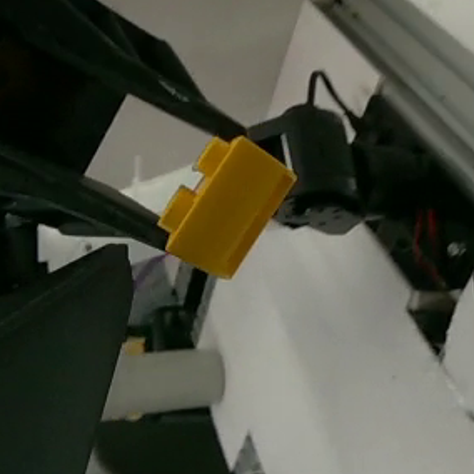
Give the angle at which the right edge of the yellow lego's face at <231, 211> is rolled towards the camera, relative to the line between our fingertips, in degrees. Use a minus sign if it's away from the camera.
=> -30
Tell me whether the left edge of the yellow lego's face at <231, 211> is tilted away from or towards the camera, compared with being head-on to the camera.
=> towards
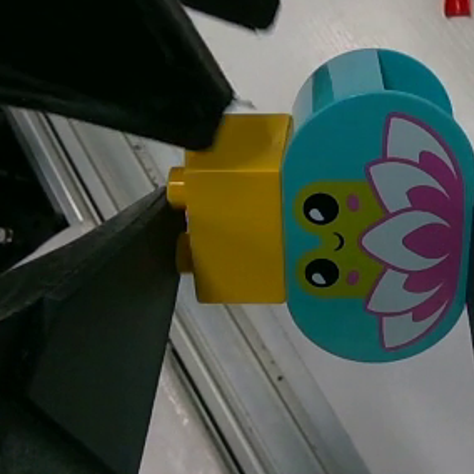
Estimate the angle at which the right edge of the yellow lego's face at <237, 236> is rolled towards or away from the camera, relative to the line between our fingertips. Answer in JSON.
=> {"direction": "none", "degrees": 0}
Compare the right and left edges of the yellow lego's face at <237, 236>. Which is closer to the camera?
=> the right edge
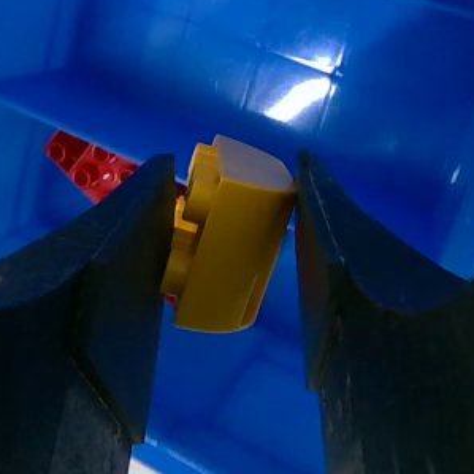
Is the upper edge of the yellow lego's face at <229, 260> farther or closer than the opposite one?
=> closer
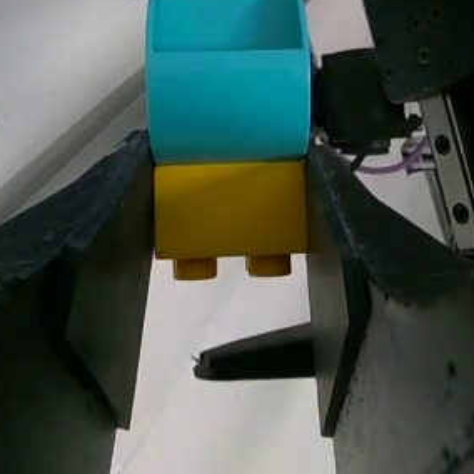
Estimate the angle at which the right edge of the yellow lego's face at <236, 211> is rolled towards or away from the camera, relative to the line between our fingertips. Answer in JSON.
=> {"direction": "away", "degrees": 3}
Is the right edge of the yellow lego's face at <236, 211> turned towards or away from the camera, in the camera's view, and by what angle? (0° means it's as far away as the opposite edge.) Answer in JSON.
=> {"direction": "away", "degrees": 1}
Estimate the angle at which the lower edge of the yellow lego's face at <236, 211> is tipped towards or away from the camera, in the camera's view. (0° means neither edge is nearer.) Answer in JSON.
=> {"direction": "away", "degrees": 11}
